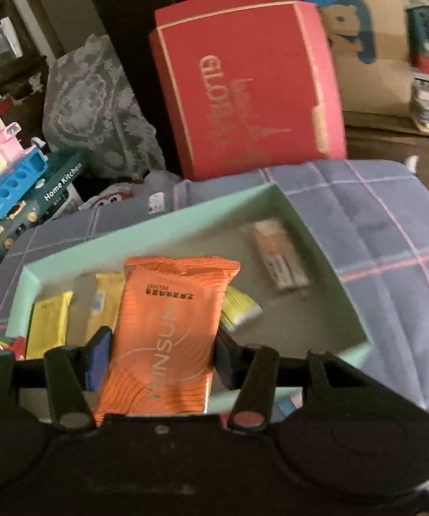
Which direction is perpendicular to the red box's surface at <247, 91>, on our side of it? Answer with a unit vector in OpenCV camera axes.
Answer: [-0.19, 0.51, -0.84]
